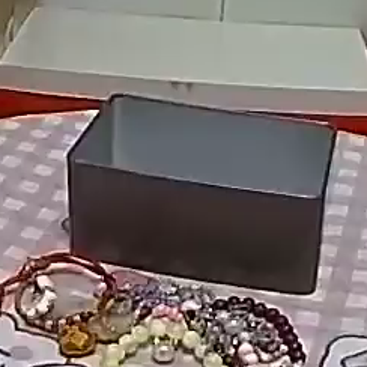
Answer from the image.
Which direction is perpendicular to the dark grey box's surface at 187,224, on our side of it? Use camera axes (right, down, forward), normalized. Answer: (-0.22, 0.48, -0.85)
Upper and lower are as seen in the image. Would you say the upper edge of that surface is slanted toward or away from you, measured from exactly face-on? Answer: Toward me
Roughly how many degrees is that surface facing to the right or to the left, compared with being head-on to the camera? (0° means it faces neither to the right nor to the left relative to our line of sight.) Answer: To the left by 15 degrees
